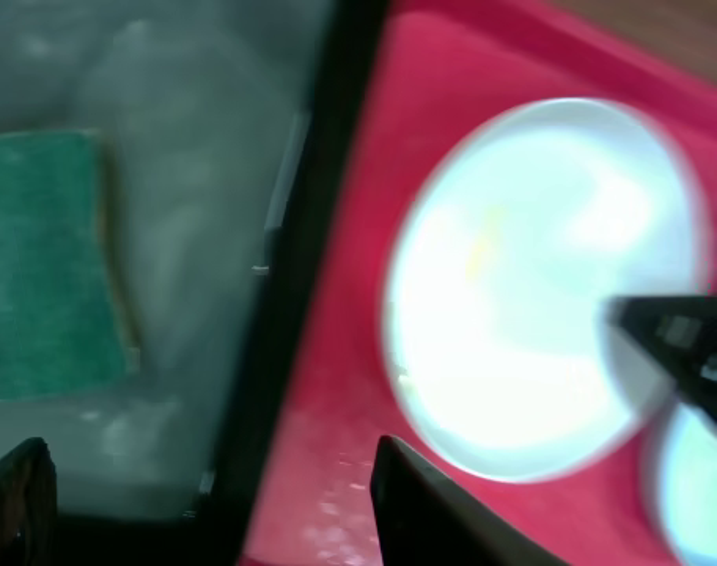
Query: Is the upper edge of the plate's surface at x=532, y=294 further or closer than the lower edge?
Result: closer
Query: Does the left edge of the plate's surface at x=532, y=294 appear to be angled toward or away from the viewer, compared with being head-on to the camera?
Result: toward
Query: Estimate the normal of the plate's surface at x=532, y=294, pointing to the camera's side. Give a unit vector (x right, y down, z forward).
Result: [0.49, 0.16, -0.86]
